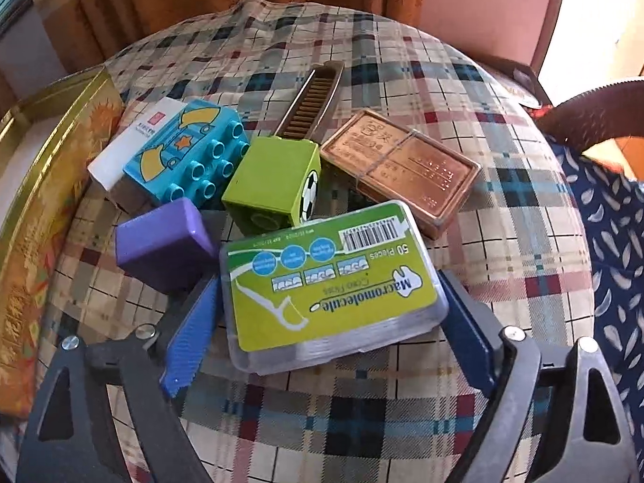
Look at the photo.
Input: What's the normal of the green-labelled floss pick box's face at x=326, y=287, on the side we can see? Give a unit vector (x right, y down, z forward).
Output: (-0.10, -0.43, -0.90)
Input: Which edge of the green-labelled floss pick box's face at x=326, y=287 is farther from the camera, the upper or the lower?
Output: the upper edge
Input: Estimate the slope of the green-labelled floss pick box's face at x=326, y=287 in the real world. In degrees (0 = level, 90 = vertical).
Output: 1 degree
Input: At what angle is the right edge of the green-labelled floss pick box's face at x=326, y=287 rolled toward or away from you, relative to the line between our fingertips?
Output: toward me by 5 degrees
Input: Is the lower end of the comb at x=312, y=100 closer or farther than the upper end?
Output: closer
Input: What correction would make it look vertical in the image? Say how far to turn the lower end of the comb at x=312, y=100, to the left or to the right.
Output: turn it to the right by 28 degrees
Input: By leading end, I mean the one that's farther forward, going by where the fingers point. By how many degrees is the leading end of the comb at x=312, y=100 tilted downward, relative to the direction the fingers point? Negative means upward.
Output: -42
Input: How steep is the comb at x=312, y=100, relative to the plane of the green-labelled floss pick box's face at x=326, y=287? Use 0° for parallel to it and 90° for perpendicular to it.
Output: 0 degrees
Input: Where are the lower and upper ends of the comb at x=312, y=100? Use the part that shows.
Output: x=289, y=143 and x=335, y=57
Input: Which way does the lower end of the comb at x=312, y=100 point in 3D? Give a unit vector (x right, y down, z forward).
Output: (-0.28, 0.88, -0.38)
